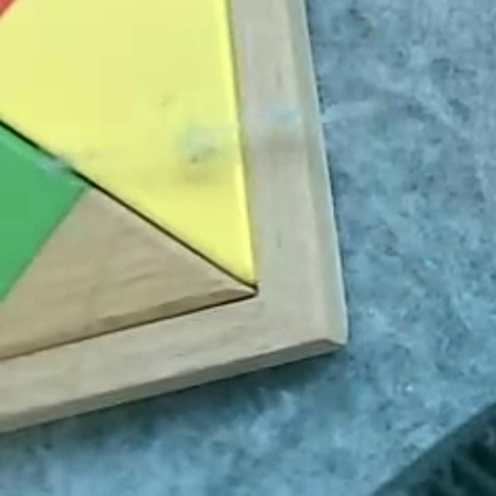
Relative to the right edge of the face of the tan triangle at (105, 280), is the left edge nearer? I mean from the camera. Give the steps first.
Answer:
Normal (right, down, forward): [-0.47, -0.22, -0.86]
Result: no
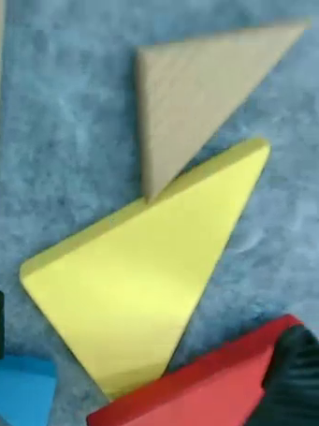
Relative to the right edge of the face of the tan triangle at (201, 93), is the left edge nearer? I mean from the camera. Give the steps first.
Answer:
Normal (right, down, forward): [0.22, 0.43, -0.87]
Result: yes
